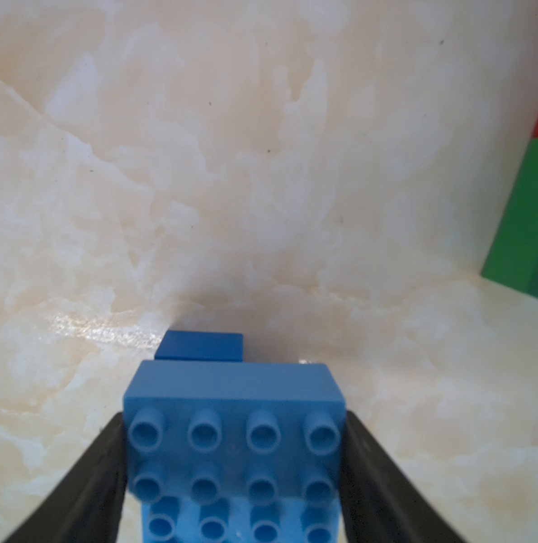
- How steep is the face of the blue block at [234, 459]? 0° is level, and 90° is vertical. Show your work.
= Normal (right, down, forward): x=0.13, y=0.15, z=-0.98
Up: x=0.08, y=0.24, z=-0.97
Result: 6 degrees
